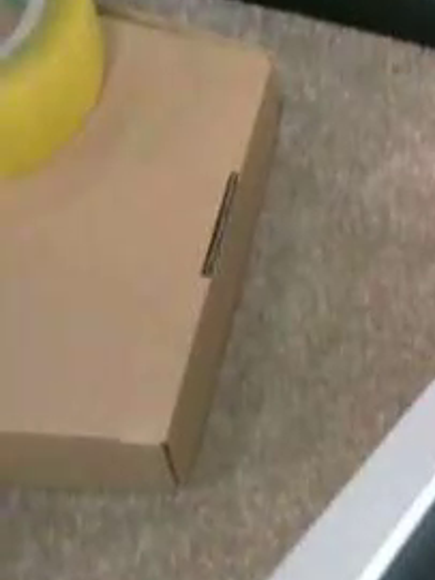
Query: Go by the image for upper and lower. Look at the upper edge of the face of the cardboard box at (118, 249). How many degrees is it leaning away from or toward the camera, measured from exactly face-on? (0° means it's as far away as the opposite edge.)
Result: 29 deg away from the camera
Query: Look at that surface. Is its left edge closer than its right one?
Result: no
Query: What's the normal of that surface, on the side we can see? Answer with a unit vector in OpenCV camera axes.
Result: x=-0.09, y=-0.45, z=-0.89
